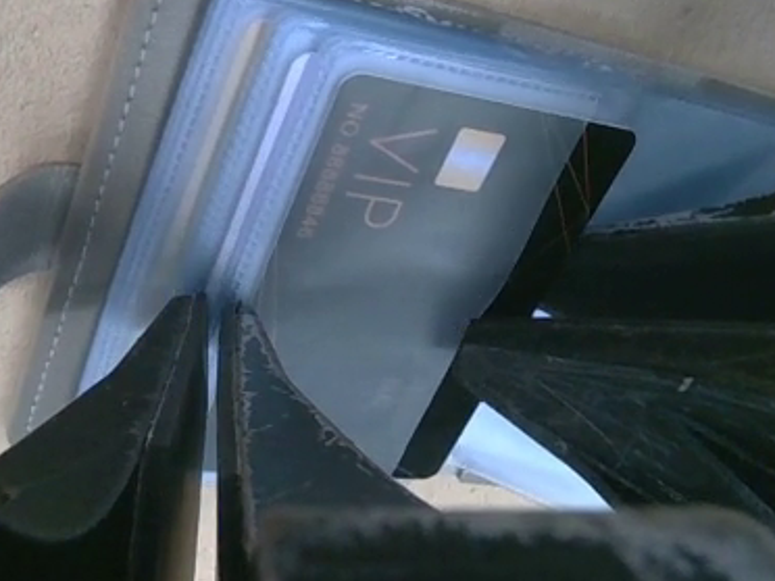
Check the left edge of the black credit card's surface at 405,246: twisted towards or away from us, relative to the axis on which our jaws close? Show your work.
Normal (right, down, forward): x=0.32, y=0.61, z=-0.73
Line between the fingertips: x=0.99, y=0.00, z=0.15
Result: Towards

